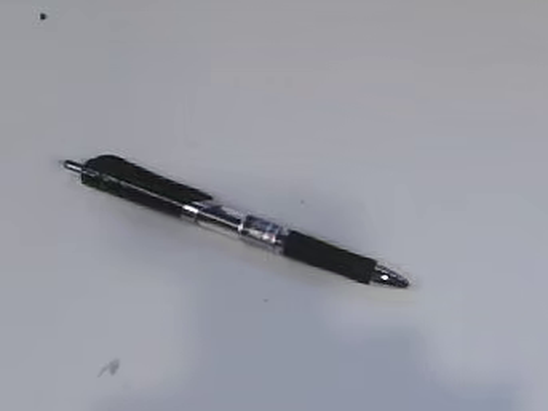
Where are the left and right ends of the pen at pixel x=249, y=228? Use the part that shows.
x=66, y=157 and x=406, y=288
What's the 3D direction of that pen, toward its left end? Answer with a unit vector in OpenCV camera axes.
x=-0.91, y=-0.34, z=0.25
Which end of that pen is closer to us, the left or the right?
right
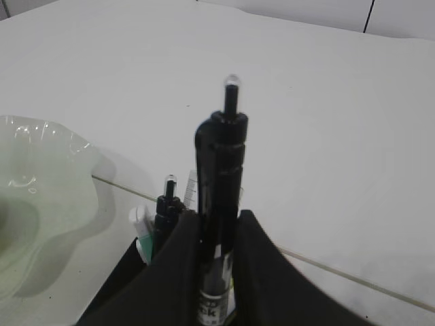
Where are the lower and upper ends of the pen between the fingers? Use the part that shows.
x=212, y=325 and x=228, y=75
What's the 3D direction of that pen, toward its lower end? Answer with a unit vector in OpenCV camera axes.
x=-0.05, y=0.92, z=0.39
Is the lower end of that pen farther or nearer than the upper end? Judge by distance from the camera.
farther
